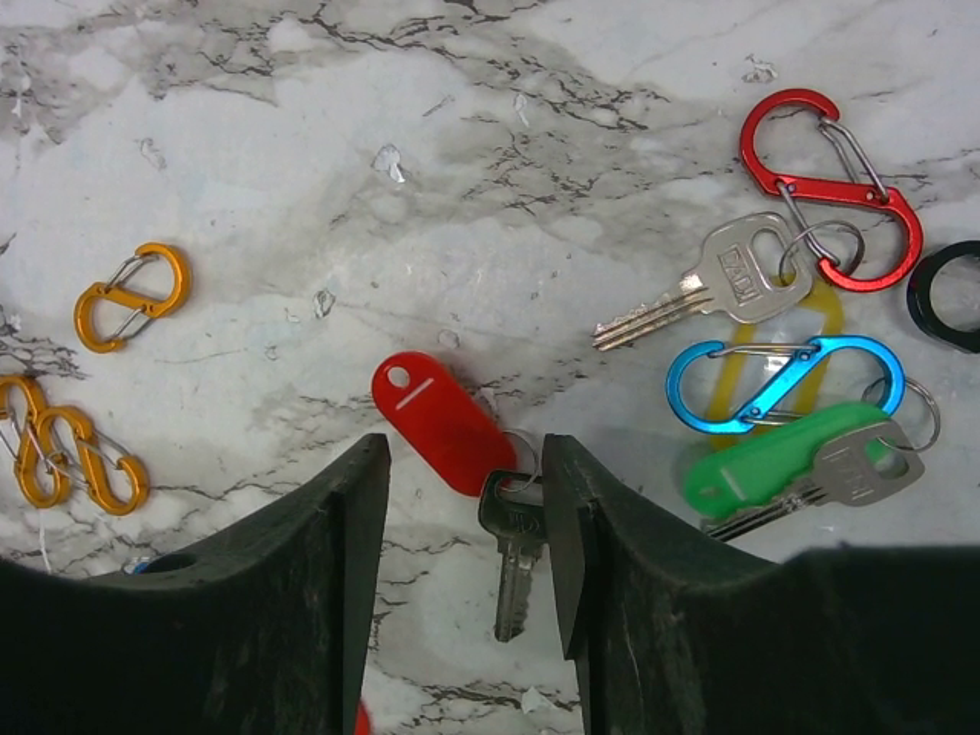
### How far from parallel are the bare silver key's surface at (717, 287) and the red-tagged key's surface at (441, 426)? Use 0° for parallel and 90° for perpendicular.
22 degrees

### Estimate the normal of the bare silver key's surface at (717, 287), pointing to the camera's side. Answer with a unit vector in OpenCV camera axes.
x=-0.40, y=0.02, z=-0.92

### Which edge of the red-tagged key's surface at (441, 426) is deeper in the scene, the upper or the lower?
lower

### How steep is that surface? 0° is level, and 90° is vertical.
14 degrees

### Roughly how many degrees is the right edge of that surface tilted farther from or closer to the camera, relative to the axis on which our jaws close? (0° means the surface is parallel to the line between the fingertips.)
closer by 7 degrees

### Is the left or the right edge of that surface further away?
left

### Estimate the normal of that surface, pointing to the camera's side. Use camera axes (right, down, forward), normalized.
x=-0.11, y=0.27, z=-0.96

